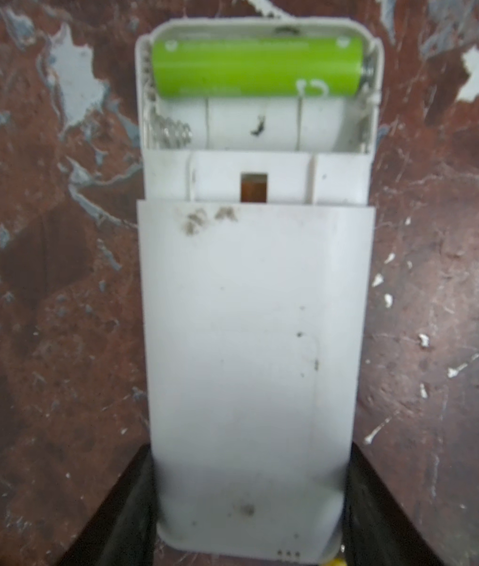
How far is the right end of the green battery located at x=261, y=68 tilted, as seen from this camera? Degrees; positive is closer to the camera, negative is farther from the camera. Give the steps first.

Ends: right x=371, y=70; left x=152, y=66
Axis, left to right (right, down, forward): [0.99, 0.07, -0.13]
Result: 6

